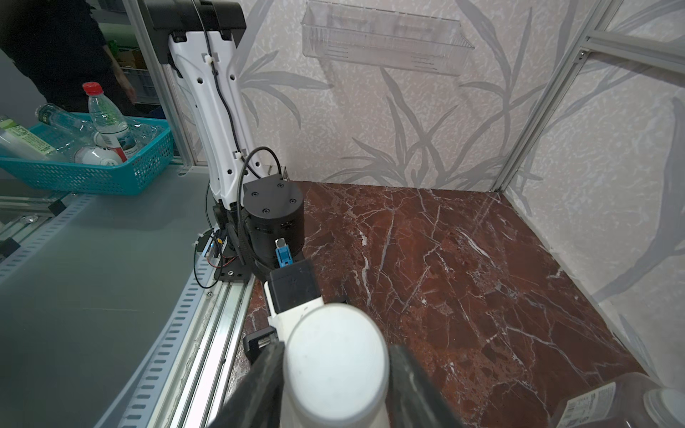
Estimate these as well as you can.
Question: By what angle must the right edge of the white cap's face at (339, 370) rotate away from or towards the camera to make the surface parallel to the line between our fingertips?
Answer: turn it away from the camera by 1 degree

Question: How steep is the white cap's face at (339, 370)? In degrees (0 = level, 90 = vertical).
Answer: 6 degrees

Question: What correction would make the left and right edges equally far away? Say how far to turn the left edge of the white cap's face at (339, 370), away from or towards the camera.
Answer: 0 degrees

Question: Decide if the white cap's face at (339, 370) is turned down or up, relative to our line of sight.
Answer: up

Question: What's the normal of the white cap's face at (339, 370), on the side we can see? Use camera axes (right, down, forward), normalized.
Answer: x=0.00, y=-0.70, z=-0.72

